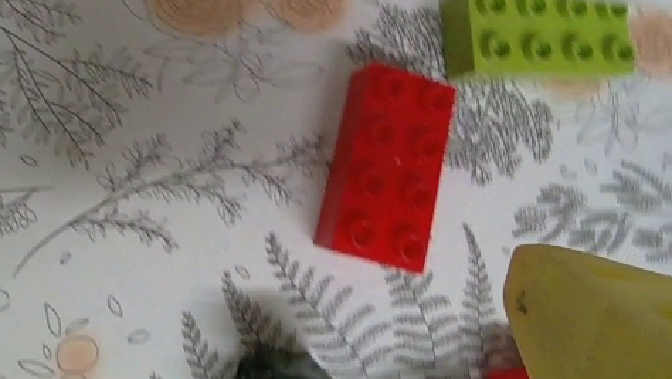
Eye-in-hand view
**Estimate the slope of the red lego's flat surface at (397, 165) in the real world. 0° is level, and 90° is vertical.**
3 deg.

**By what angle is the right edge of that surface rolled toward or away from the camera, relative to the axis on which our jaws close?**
Away by 6 deg.

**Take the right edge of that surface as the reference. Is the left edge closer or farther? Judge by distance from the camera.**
Closer.

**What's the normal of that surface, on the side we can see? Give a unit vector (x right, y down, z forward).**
(0.29, -0.02, -0.96)

